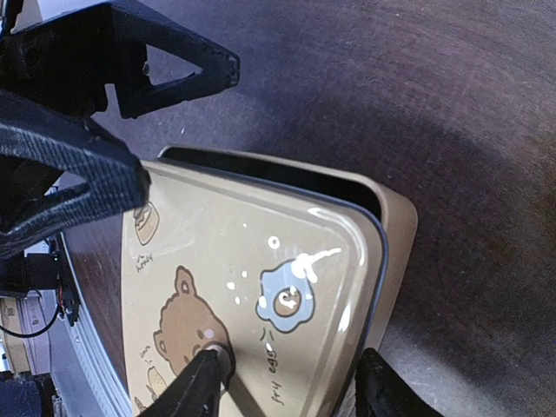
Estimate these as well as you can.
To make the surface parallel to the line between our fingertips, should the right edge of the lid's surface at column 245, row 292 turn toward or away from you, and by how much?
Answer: turn it away from me by 33 degrees
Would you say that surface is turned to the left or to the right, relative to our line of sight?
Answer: to the left
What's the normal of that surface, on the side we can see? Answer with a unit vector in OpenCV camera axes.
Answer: x=-0.56, y=0.04, z=-0.83
